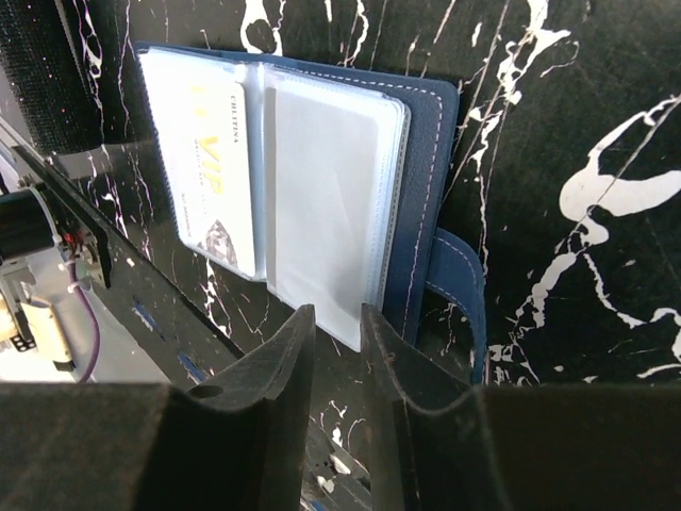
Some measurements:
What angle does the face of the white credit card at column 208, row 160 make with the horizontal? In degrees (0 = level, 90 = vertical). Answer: 4°.
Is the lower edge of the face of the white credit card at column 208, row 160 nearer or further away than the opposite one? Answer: Further away.
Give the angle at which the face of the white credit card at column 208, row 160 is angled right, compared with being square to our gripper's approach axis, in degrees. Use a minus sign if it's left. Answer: -39
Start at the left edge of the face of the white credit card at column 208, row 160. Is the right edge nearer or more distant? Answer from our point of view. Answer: Nearer.
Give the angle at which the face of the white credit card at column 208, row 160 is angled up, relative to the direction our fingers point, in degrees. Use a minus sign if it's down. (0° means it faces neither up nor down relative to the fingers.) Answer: 18
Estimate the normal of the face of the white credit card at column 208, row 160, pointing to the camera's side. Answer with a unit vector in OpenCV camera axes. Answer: [-0.62, 0.41, -0.67]
